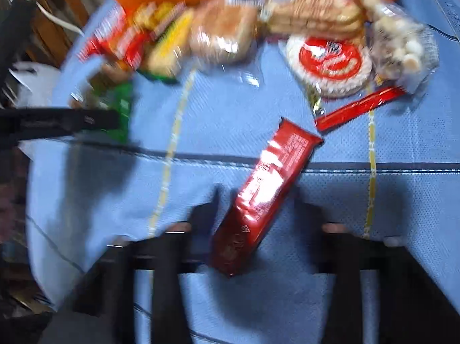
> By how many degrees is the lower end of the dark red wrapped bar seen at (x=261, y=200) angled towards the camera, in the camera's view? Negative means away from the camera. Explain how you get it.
Ends: lower (x=216, y=270); upper (x=302, y=127)
Axis, upper to lower (right, down, forward): x=-0.50, y=0.86, z=0.08
Result: -8
